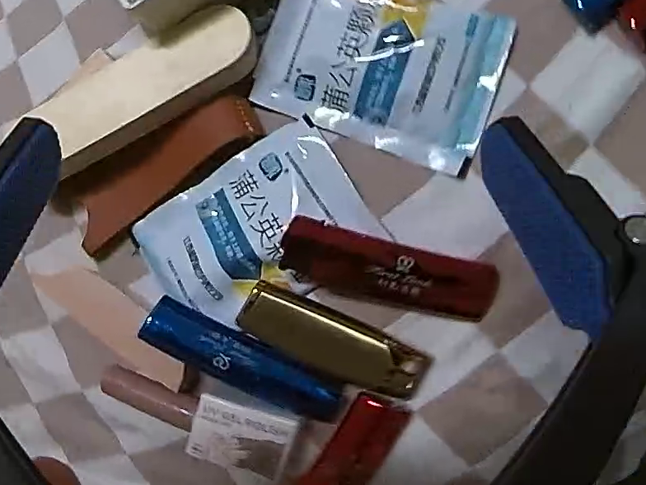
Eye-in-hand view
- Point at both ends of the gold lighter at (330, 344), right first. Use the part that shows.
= (420, 382) and (243, 297)
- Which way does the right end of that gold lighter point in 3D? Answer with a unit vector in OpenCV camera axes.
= x=0.88, y=0.48, z=-0.04
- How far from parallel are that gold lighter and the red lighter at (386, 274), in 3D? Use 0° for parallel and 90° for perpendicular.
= 9 degrees
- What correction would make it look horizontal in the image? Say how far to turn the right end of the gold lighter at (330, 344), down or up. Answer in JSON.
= {"turn": "up", "degrees": 26}
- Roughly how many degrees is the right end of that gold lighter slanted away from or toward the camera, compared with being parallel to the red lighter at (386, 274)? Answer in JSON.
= {"direction": "none", "degrees": 0}
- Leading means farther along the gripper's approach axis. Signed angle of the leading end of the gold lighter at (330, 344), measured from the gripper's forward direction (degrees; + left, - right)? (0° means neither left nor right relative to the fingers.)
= 62
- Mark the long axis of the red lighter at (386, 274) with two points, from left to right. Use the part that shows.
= (281, 240) and (494, 300)
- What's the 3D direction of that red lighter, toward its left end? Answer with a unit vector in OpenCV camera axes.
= x=-0.94, y=-0.34, z=0.01
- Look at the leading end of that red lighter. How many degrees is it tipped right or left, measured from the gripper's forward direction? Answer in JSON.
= {"direction": "left", "degrees": 70}
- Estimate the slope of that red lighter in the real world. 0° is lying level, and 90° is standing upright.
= 10 degrees
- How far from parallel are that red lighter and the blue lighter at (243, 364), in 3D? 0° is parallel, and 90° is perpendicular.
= 7 degrees
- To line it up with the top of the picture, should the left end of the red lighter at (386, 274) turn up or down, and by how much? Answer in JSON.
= {"turn": "down", "degrees": 16}
